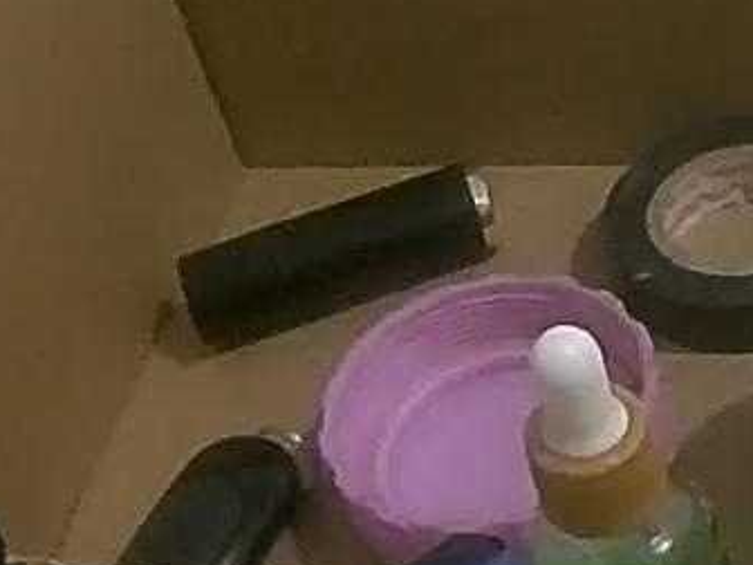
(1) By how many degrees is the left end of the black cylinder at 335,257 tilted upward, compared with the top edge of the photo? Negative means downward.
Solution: -19
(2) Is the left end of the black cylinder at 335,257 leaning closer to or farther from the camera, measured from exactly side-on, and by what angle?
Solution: 6° farther
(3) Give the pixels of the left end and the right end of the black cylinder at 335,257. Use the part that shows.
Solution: 183,309 and 488,206
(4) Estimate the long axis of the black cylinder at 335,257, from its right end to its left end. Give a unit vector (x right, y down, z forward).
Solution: (-0.95, 0.31, 0.08)
